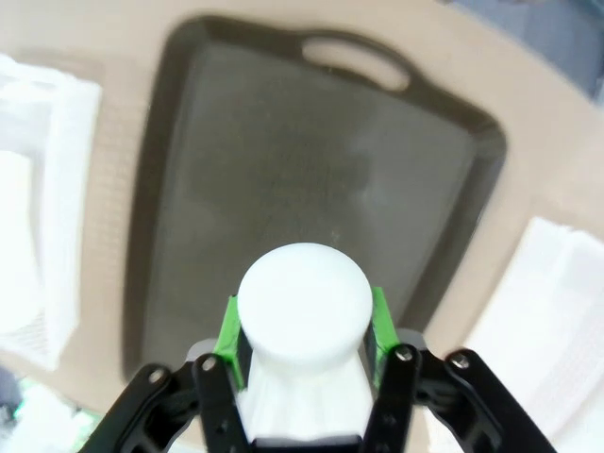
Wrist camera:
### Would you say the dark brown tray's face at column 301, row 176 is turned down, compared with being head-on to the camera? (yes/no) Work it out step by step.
Normal (right, down, forward): x=0.03, y=0.35, z=-0.93
Result: Yes.

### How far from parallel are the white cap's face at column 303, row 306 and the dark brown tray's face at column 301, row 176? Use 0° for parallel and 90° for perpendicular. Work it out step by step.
Normal (right, down, forward): x=0.02, y=-0.64, z=-0.77
Other normal: x=0.03, y=0.35, z=-0.93
Result: 61°.

